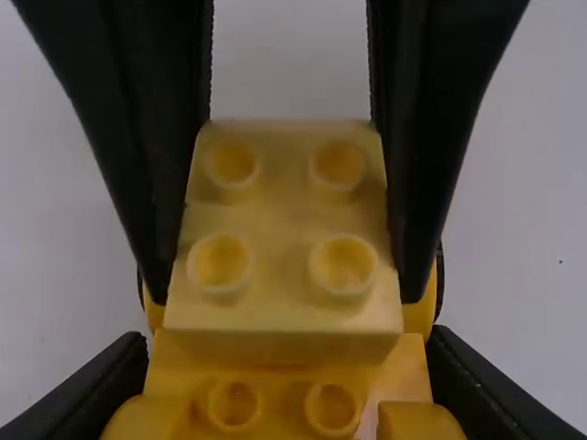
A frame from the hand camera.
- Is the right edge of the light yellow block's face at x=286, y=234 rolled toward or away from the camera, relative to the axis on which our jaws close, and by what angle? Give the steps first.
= Normal (right, down, forward): [0.06, -0.36, -0.93]
Line between the fingertips: [1.00, -0.01, 0.02]
Result: Away from the camera by 2 degrees
